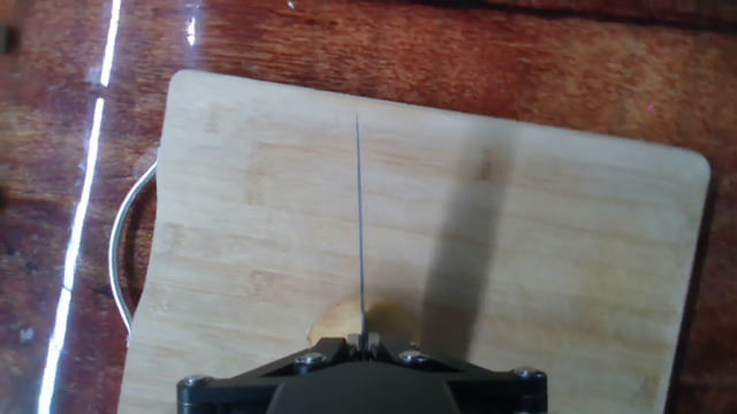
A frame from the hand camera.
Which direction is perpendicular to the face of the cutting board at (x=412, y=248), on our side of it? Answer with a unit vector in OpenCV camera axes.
(-0.06, 0.03, -1.00)
